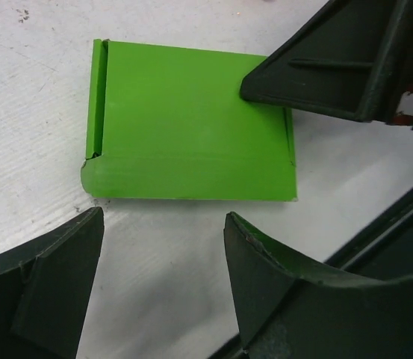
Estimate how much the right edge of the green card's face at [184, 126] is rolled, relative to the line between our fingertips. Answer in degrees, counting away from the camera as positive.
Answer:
11
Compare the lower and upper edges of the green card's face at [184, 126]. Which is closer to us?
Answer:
Lower.
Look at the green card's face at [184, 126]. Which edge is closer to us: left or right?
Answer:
Left.
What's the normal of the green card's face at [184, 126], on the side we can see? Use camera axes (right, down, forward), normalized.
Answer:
(0.28, -0.23, -0.93)
